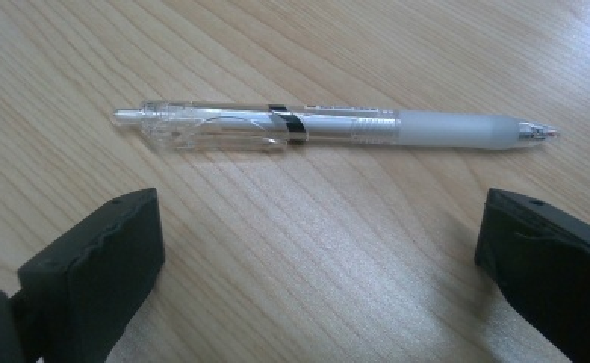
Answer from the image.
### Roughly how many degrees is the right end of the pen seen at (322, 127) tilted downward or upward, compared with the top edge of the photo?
0 deg

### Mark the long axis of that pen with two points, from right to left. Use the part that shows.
(558, 128) and (114, 127)

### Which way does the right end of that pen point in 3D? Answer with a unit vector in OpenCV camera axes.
[1.00, 0.01, -0.01]

